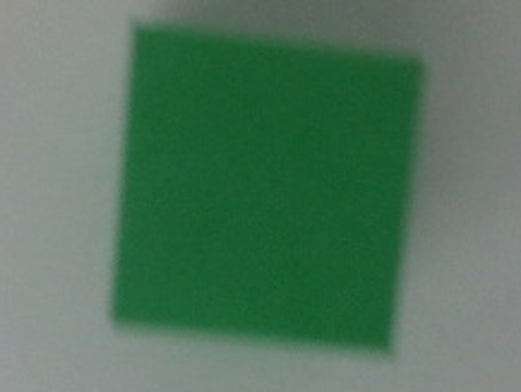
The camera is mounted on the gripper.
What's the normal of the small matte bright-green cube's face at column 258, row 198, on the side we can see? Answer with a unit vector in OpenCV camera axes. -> (0.07, 0.03, -1.00)
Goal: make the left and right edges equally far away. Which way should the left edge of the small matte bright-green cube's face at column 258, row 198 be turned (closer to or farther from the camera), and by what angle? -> turn it farther from the camera by 4°
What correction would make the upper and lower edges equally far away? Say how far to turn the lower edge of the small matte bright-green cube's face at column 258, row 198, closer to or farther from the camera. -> turn it closer to the camera by 2°
